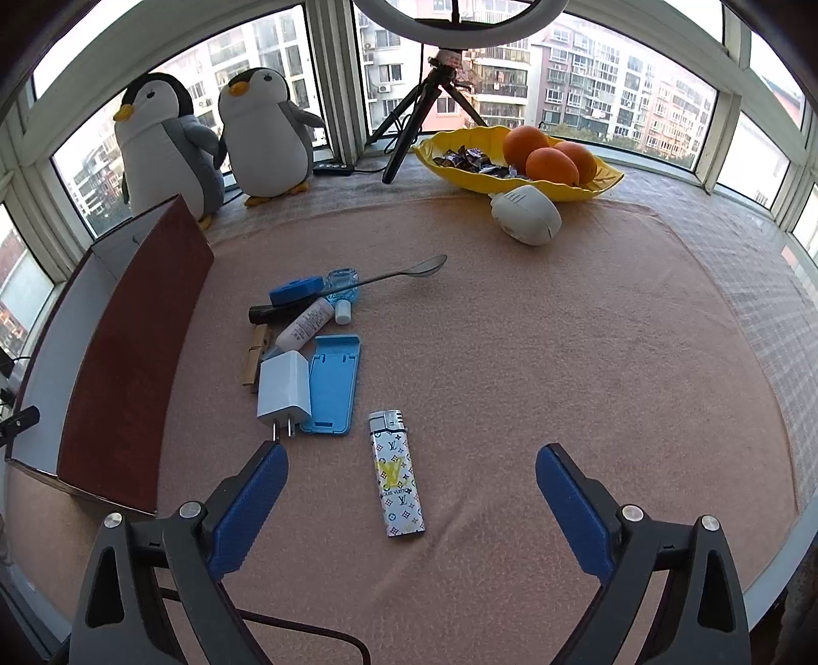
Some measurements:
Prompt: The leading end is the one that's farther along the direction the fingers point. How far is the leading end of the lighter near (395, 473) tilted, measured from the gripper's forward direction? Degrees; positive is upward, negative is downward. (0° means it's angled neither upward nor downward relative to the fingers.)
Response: 42

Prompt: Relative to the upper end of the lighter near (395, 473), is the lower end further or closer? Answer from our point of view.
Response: Closer

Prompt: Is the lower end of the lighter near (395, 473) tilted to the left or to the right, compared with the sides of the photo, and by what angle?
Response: Right by 9°

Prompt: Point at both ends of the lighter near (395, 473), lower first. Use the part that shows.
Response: (405, 536) and (386, 410)

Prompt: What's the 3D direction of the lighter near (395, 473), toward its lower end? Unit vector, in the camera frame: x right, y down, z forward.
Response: [0.16, 0.78, -0.61]

